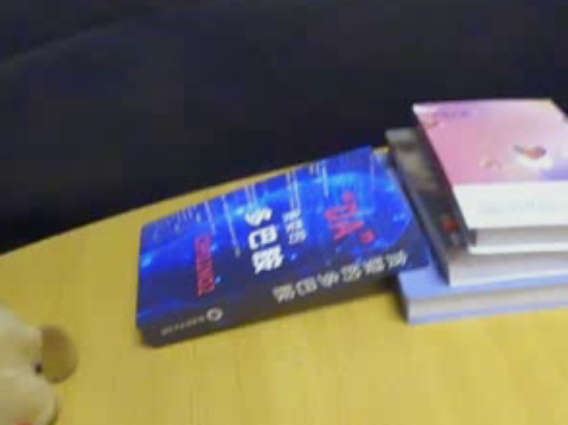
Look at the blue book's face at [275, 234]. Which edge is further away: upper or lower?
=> upper
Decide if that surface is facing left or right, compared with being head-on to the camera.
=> left
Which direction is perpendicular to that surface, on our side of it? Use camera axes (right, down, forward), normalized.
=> [-0.36, -0.75, -0.55]
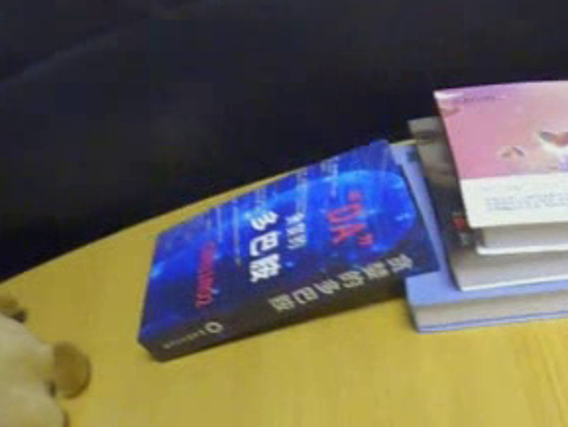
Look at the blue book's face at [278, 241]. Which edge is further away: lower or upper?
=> upper
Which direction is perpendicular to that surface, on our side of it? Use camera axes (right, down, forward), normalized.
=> [-0.50, -0.70, -0.50]
